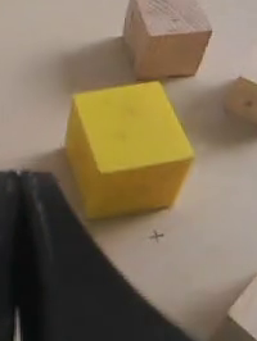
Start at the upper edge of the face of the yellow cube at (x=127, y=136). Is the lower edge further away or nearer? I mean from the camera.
nearer
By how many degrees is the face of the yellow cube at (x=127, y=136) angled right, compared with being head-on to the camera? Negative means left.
12
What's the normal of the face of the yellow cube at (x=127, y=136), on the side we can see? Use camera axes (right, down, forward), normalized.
x=0.17, y=-0.54, z=-0.82
